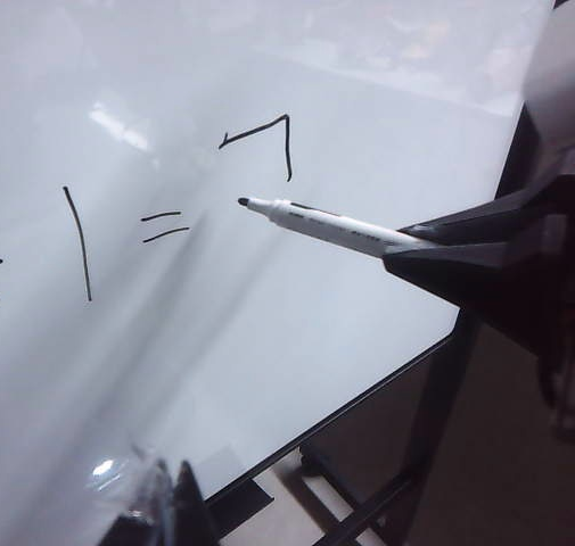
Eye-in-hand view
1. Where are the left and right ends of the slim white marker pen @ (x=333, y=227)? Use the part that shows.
(x=238, y=201) and (x=435, y=255)
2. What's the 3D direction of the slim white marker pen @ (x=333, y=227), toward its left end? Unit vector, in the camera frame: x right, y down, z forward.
x=-0.91, y=-0.30, z=0.29
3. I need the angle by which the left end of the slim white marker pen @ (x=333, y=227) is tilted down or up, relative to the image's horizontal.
15 degrees up
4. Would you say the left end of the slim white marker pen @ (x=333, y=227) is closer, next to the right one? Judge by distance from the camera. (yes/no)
no
